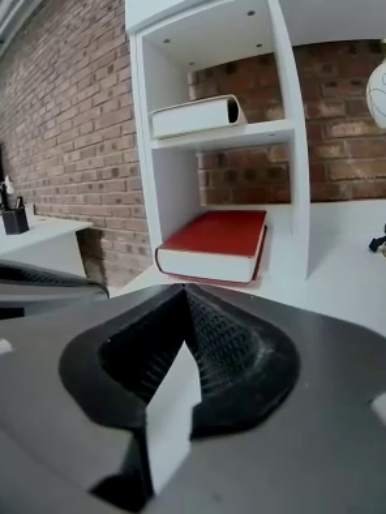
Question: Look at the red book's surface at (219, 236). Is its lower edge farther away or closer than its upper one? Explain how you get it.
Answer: Normal (right, down, forward): [-0.11, -0.89, -0.44]
Result: Closer.

